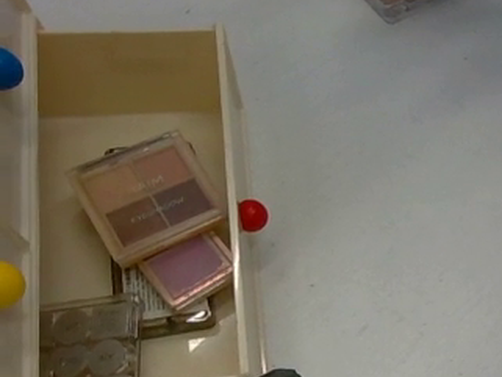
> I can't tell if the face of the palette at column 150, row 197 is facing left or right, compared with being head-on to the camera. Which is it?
Left.
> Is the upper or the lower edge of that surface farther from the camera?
Upper.
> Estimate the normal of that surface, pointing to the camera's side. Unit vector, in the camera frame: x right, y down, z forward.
(-0.11, -0.57, -0.82)
